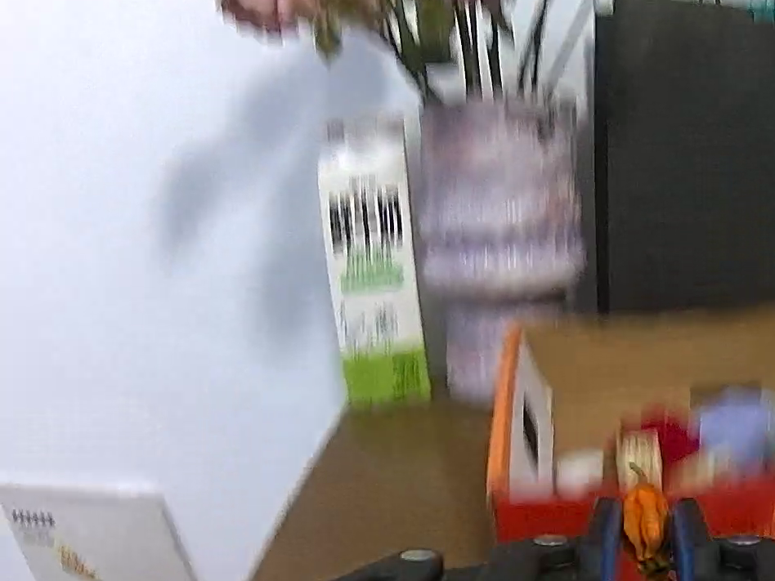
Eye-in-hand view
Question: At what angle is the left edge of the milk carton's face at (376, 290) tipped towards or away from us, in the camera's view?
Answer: away by 5 deg

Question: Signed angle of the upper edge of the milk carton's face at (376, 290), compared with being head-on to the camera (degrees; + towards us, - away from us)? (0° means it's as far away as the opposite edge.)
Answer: 12

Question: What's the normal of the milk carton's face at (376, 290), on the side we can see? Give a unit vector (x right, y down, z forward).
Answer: x=-0.06, y=0.21, z=-0.98

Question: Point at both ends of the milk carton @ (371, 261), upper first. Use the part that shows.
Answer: (361, 116) and (392, 405)

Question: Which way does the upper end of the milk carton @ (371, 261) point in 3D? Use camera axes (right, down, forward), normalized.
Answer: x=-0.13, y=-0.97, z=-0.18

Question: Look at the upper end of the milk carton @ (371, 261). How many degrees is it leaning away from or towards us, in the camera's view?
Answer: towards by 8 deg

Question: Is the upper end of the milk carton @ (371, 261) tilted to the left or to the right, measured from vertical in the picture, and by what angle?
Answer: left by 6 deg

